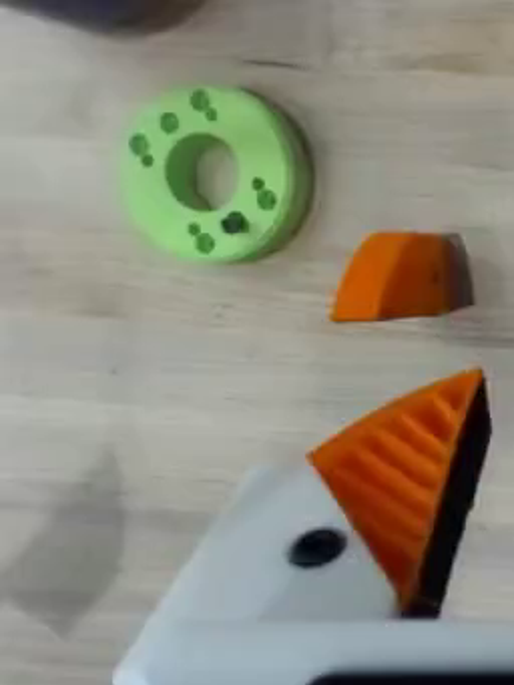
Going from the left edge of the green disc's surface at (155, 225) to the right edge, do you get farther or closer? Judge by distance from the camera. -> Closer
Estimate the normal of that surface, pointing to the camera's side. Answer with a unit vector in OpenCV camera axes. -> (-0.52, 0.07, -0.85)
